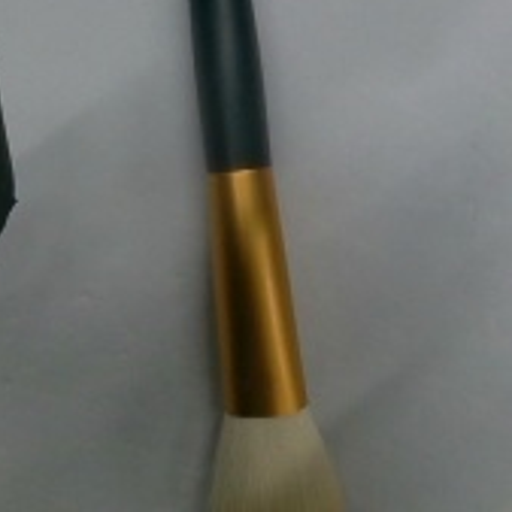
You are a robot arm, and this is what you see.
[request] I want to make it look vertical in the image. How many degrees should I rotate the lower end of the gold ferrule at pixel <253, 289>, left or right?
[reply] turn it 7° left
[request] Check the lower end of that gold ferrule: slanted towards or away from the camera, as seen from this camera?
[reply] away from the camera
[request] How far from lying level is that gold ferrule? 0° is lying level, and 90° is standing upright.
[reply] 3°
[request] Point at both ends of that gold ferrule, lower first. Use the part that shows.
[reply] <268, 416> and <238, 171>
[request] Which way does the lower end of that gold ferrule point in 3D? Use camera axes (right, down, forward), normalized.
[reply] x=0.12, y=0.99, z=0.10
